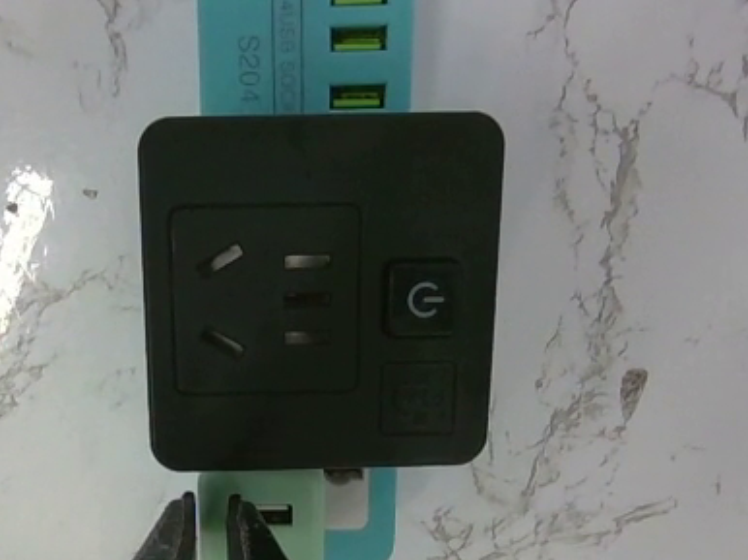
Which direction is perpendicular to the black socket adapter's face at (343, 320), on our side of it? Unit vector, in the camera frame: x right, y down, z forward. x=0.16, y=0.08, z=-0.98
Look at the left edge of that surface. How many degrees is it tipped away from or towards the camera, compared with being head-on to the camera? Towards by 7°.
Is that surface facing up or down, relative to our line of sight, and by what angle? Down by 8°.
